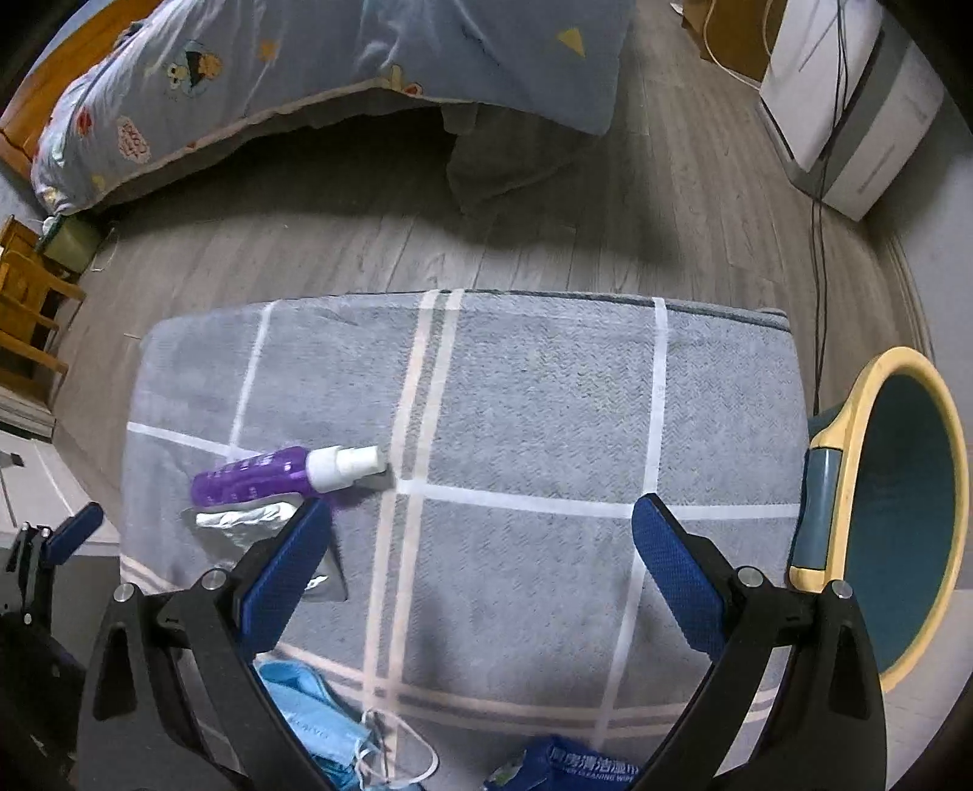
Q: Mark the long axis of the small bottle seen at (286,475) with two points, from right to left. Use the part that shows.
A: (385,458) and (189,489)
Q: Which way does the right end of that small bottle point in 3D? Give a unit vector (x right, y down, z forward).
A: x=0.98, y=-0.19, z=0.10
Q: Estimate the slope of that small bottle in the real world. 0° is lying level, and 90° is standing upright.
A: 9 degrees
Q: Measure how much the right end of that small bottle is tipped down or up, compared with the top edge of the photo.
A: 9 degrees up
